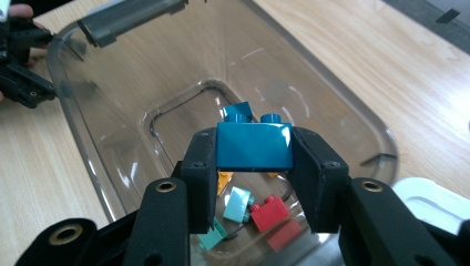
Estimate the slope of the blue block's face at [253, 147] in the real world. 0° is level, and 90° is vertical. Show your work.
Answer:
Normal (right, down, forward): (-0.02, -0.22, -0.98)
Up: (-0.04, -0.42, -0.91)
Result: 12°
